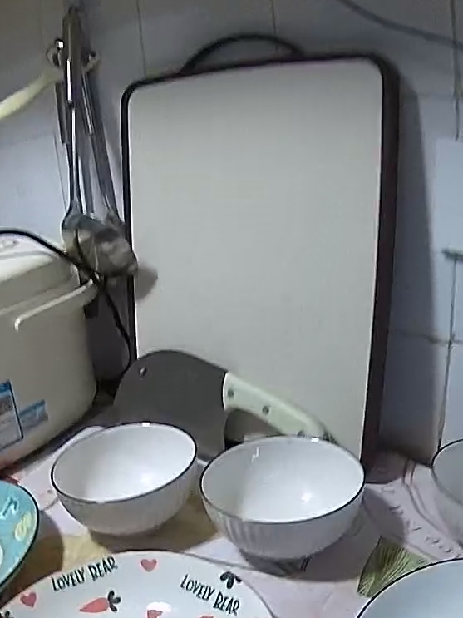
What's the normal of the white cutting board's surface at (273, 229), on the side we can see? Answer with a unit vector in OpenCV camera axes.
x=-0.61, y=0.14, z=-0.78
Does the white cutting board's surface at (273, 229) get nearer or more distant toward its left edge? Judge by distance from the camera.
More distant
